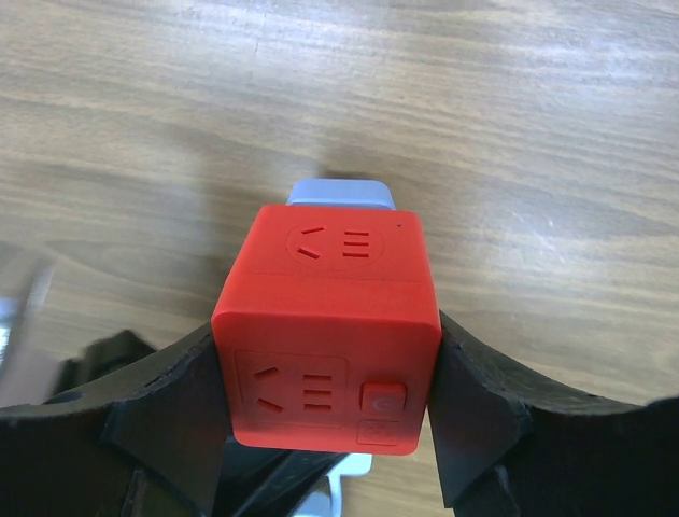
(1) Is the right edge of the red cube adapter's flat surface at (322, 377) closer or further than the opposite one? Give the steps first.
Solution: Normal (right, down, forward): x=-0.10, y=0.47, z=-0.87
Result: closer
